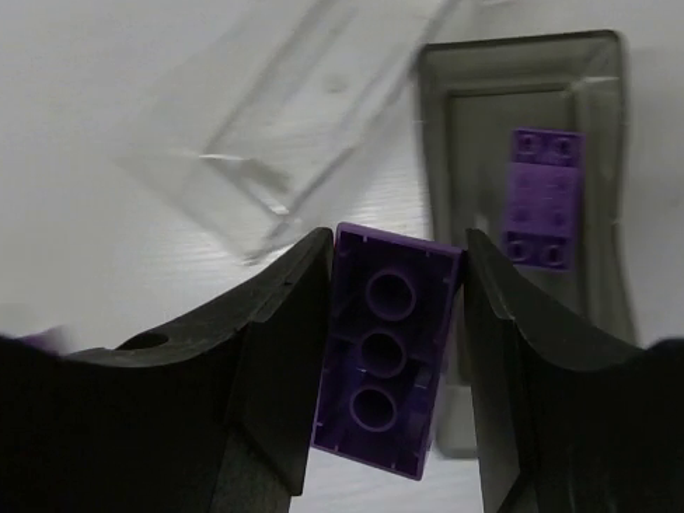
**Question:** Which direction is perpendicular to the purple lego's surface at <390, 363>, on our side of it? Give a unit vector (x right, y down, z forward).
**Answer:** x=-0.26, y=0.16, z=-0.95

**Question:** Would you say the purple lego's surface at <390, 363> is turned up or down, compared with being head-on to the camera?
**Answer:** down

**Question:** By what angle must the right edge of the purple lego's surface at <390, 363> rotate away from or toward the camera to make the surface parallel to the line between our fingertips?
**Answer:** turn it 7 degrees away from the camera

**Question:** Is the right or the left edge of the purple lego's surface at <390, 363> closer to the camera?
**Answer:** right

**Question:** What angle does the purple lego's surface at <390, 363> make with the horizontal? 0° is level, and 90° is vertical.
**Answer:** 3 degrees

